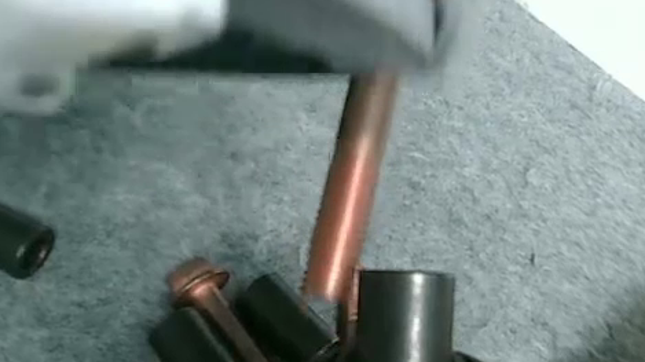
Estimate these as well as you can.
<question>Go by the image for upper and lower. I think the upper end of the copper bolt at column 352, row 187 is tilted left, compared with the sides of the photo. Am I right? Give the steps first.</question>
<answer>Ends: upper column 380, row 70; lower column 324, row 300
Result: No</answer>
